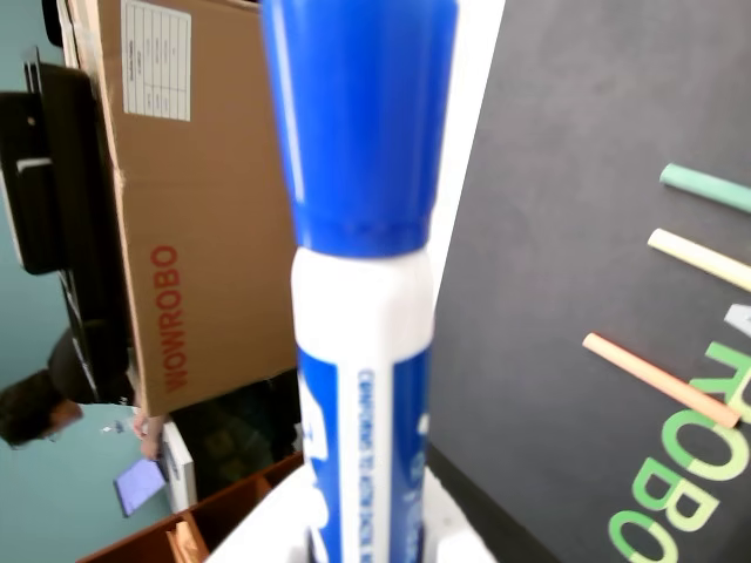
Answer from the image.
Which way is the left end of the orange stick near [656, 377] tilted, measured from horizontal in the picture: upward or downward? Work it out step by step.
Ends: left [585, 338]; right [737, 422]
Result: Up

